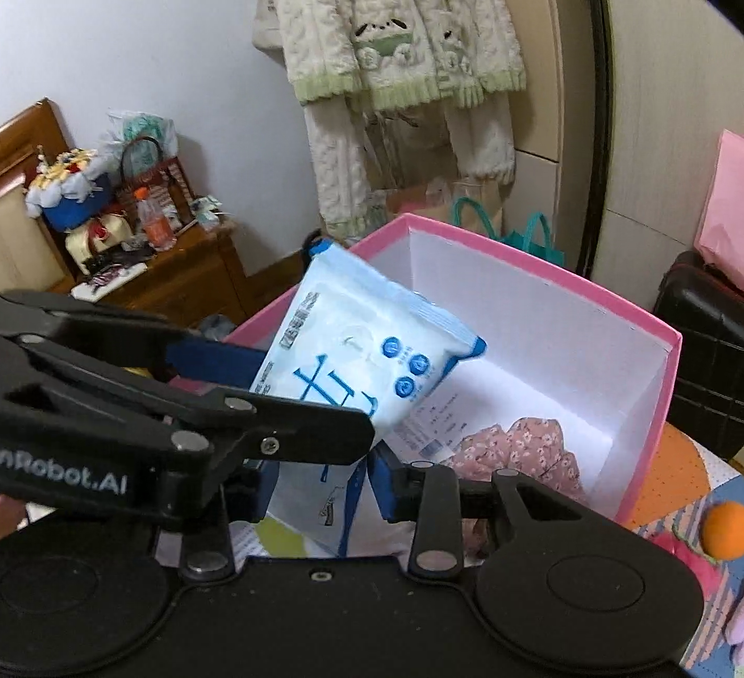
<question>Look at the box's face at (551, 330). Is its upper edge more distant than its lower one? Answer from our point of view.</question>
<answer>no</answer>
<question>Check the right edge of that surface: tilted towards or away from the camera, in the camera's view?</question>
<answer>towards</answer>
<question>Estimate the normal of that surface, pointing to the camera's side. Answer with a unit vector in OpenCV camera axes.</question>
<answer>x=-0.68, y=0.56, z=-0.48</answer>
